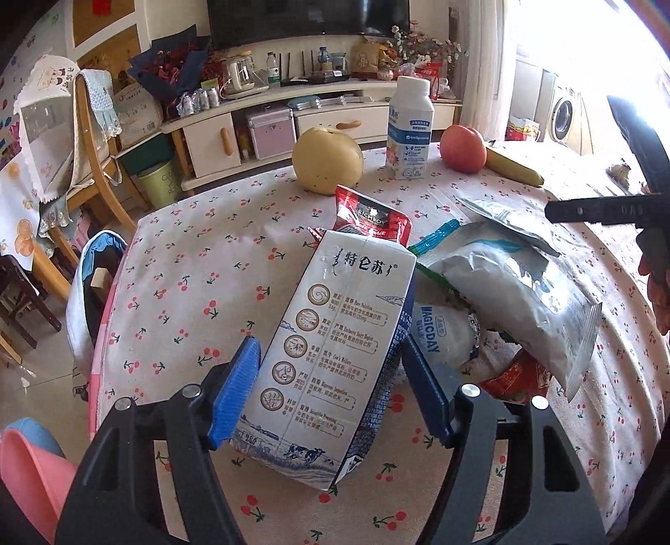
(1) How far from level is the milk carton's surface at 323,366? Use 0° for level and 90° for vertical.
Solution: 15°
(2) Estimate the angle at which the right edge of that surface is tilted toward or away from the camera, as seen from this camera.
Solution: toward the camera by 10°
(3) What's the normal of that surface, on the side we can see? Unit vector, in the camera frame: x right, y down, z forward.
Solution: [-0.13, -0.45, -0.88]
